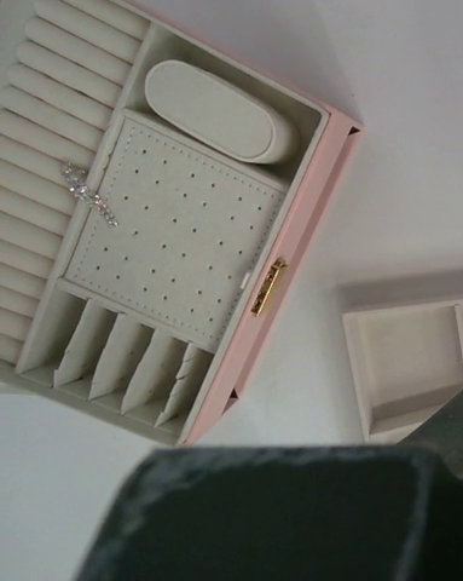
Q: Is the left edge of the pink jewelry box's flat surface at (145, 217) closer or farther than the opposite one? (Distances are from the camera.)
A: farther
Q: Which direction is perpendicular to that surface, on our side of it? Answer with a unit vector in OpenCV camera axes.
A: [-0.44, 0.15, -0.88]
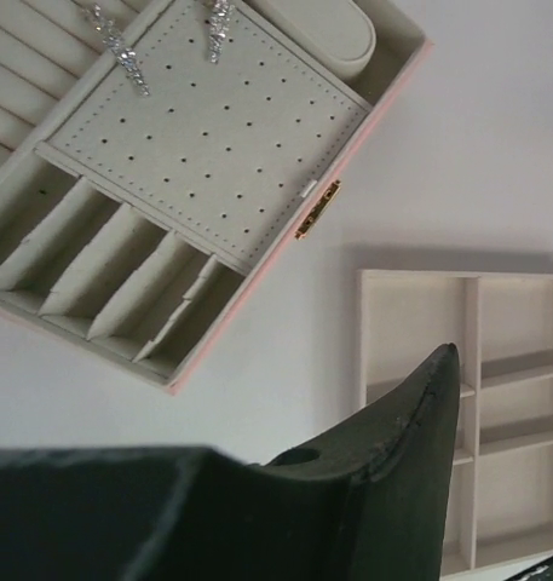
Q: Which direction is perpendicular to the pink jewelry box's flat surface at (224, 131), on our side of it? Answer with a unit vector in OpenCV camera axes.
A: [0.01, 0.04, -1.00]
